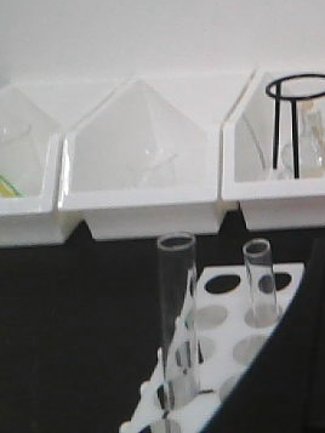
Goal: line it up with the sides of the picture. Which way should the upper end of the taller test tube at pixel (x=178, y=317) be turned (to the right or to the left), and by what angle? Turn it 2 degrees right.
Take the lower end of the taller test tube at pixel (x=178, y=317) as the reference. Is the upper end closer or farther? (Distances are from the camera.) Closer.
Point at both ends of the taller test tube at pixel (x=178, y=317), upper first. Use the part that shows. (x=176, y=233) and (x=181, y=408)
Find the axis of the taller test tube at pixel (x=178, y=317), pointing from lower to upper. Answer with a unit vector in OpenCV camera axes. [-0.06, -0.87, -0.49]
